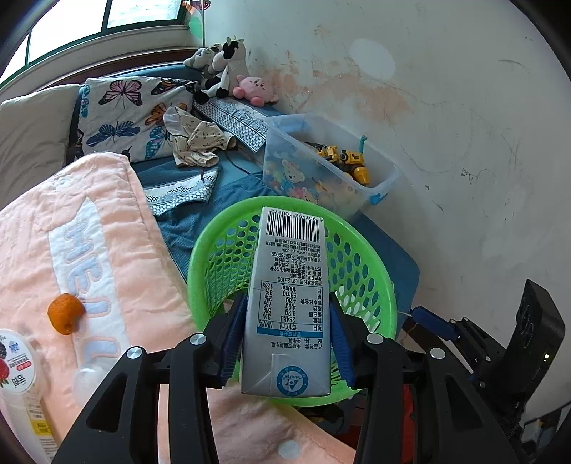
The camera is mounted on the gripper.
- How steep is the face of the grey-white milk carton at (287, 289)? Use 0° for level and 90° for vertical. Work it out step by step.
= Normal (right, down, forward): (0.16, -0.57, -0.81)
Up: (0.24, -0.62, -0.75)
Result: 7 degrees.
